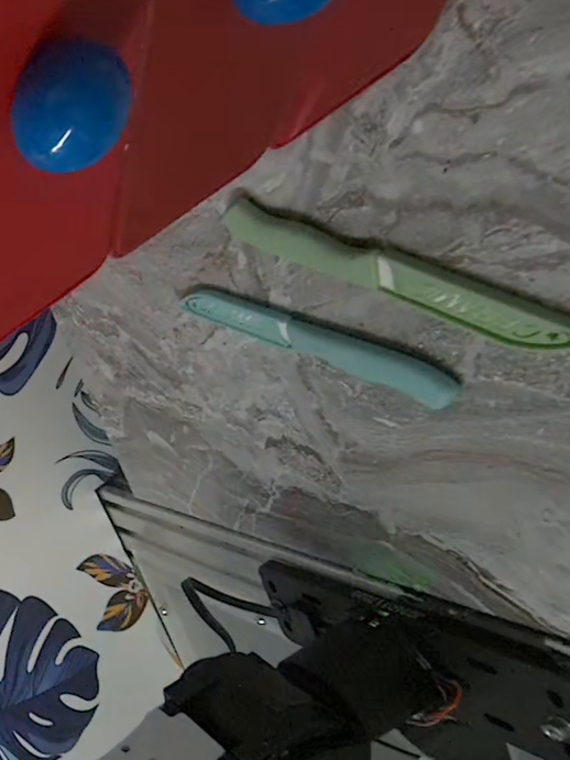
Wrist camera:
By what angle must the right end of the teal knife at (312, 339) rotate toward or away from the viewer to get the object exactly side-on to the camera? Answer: Turn it away from the viewer by 36 degrees
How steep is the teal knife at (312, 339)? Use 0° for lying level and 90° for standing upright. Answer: 2 degrees
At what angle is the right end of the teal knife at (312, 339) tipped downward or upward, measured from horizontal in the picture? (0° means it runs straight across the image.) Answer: Downward by 20 degrees
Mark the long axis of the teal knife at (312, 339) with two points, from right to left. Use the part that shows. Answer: (459, 393) and (186, 293)
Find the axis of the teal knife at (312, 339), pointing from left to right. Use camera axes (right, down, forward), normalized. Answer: (0.71, 0.39, -0.58)
